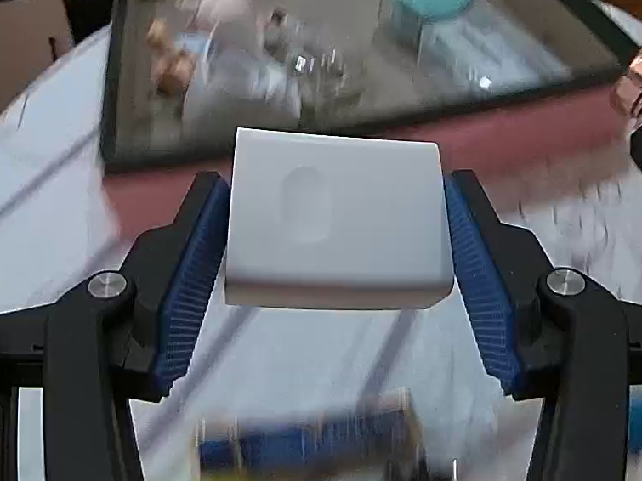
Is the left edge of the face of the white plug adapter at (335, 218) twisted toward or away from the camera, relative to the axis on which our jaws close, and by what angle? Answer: 6 deg toward
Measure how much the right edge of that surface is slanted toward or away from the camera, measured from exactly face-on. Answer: 7 deg away
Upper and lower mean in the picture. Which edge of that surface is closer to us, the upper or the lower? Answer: Lower
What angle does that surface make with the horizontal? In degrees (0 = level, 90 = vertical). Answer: 14 deg
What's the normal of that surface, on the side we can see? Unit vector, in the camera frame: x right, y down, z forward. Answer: [0.10, -0.31, -0.94]
